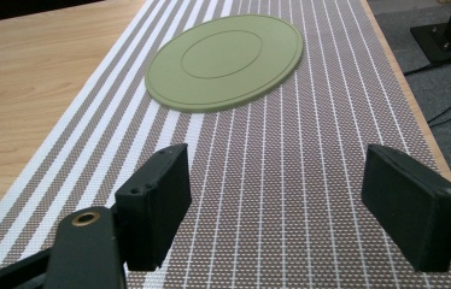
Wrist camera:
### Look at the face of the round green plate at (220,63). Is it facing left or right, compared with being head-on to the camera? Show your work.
Normal (right, down, forward): x=-0.26, y=-0.62, z=-0.74
Result: left

